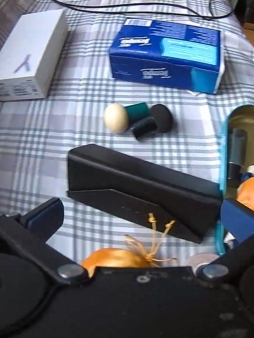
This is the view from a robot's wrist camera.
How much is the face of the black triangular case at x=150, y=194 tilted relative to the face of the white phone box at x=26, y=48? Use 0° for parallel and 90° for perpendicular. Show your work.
Normal (right, down, forward): [-0.34, 0.49, -0.80]
Other normal: [-0.07, -0.37, -0.93]
Result: 54°

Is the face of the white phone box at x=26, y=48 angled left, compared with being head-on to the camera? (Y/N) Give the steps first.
Normal (right, down, forward): [-0.07, -0.37, -0.93]
Result: Y

